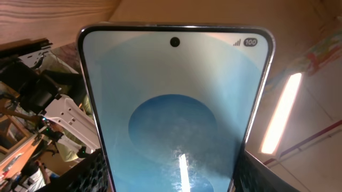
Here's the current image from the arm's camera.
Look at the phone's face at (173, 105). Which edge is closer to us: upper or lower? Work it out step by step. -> Normal (right, down, forward): x=-0.01, y=0.42, z=-0.91
Result: Upper.
